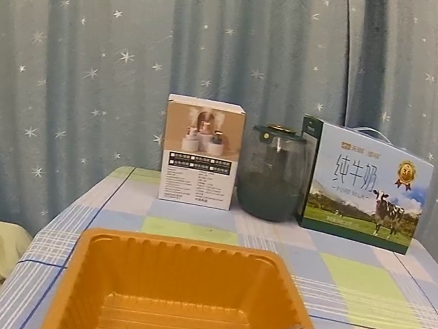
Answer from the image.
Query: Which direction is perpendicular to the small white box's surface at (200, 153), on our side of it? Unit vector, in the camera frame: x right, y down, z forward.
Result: [0.08, 0.22, -0.97]
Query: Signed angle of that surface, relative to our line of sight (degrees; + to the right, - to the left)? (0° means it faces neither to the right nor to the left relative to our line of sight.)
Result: 2
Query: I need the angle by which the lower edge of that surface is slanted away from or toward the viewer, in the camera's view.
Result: Away by 11 degrees.
